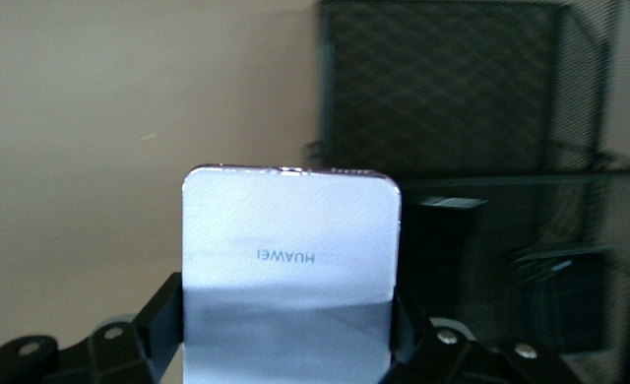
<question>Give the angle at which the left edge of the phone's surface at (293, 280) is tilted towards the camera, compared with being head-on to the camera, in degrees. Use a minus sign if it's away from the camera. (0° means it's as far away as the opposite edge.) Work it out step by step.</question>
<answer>Normal (right, down, forward): (-0.06, 0.14, -0.99)
Result: -7</answer>
